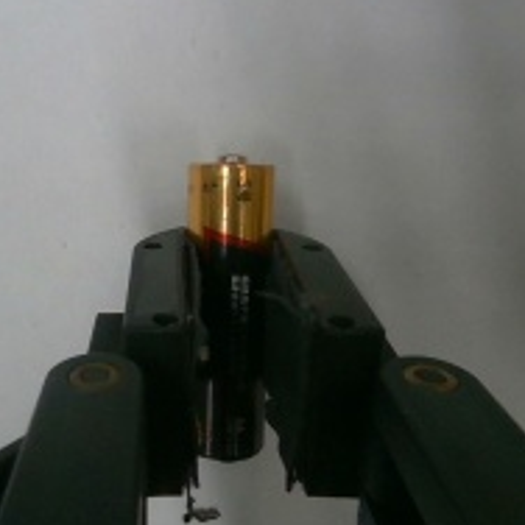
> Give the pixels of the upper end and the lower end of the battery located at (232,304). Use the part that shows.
(233,154) and (229,459)
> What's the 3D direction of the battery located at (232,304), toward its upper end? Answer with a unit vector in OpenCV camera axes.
x=0.02, y=-1.00, z=-0.07
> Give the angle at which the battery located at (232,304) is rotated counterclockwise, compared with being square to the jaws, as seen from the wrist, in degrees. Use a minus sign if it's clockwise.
0
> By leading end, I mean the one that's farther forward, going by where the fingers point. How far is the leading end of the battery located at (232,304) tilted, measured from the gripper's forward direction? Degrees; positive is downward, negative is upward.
-75
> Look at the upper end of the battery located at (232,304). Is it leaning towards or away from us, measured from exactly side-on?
towards us
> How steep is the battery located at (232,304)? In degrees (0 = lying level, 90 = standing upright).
4 degrees
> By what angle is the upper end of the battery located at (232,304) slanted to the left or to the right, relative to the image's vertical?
to the right by 1 degree
